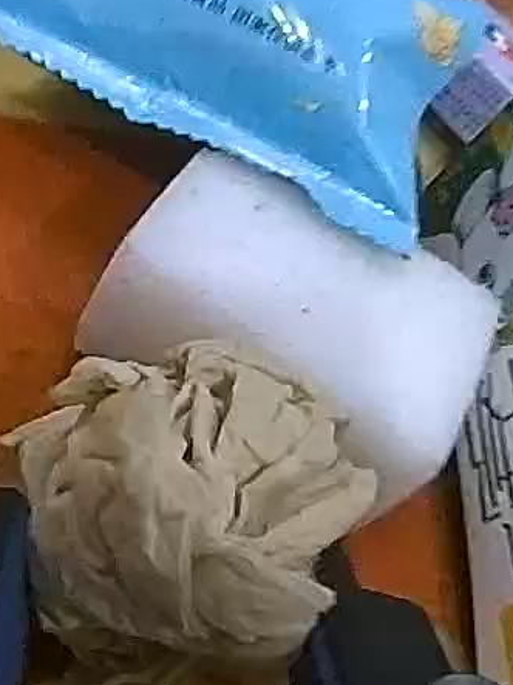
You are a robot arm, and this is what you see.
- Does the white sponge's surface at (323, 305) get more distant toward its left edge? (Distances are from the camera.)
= nope
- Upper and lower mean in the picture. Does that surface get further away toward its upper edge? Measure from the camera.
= yep
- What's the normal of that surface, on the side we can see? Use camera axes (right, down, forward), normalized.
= (0.40, -0.46, -0.79)
